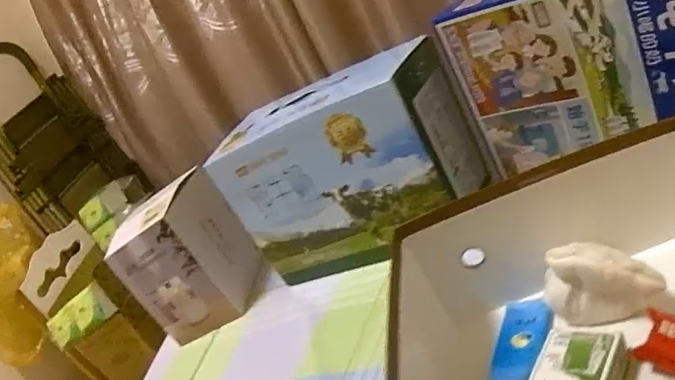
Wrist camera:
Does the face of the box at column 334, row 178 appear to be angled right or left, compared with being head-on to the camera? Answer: left
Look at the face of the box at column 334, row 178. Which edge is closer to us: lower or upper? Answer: upper
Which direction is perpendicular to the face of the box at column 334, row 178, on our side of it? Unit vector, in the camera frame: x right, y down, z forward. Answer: x=-0.37, y=0.55, z=-0.75
